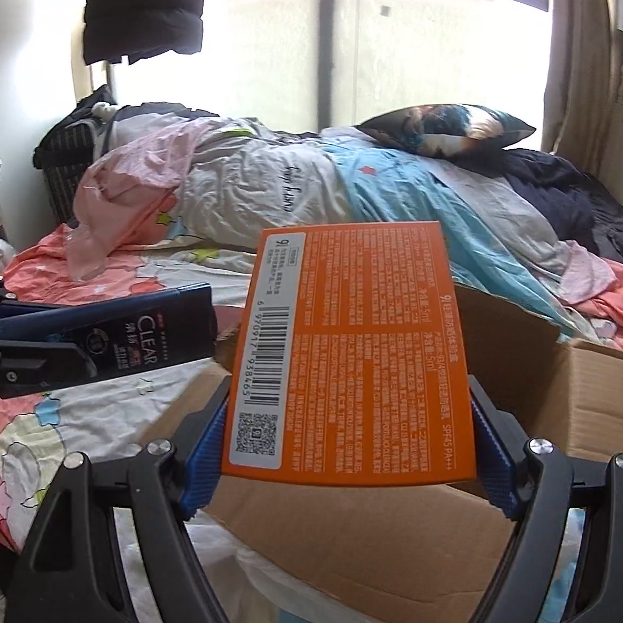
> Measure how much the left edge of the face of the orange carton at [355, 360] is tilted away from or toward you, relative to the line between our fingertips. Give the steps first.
Normal (right, down, forward): (-0.19, -0.48, -0.86)
Line between the fingertips: (0.99, 0.01, -0.11)
Result: 5 degrees away
